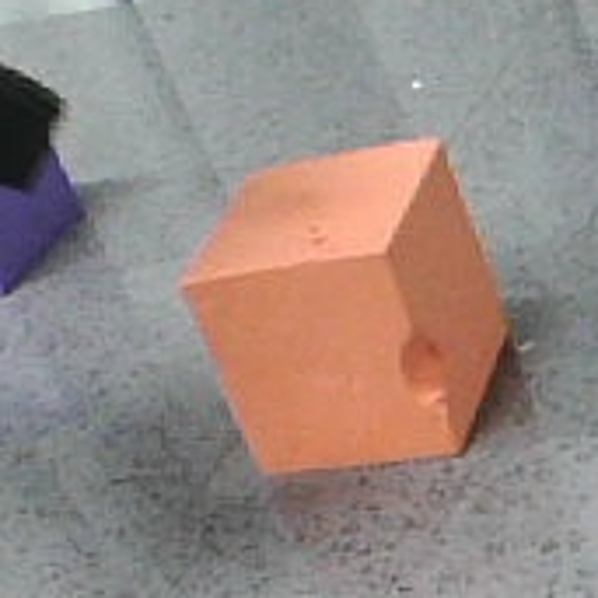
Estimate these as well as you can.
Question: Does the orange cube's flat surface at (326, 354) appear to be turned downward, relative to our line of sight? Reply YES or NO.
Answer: YES

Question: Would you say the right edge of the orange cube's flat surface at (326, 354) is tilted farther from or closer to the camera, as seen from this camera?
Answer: closer

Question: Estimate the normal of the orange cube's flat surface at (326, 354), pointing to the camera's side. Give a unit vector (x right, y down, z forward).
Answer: (-0.32, 0.52, -0.79)

